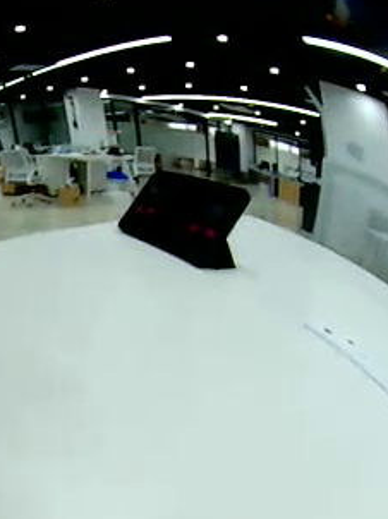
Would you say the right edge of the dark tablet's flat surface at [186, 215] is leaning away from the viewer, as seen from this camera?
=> No.
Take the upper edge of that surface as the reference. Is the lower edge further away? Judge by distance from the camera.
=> No.
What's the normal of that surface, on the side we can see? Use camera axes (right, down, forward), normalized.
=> x=-0.48, y=-0.52, z=-0.70
